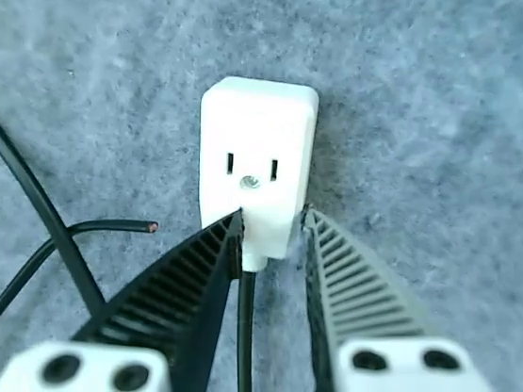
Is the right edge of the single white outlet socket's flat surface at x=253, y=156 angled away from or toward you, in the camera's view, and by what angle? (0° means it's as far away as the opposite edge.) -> Toward by 13 degrees.
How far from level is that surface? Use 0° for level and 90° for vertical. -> 6 degrees.
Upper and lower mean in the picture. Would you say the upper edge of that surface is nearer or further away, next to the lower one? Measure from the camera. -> Nearer.
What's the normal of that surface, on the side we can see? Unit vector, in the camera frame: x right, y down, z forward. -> (-0.19, 0.47, -0.86)
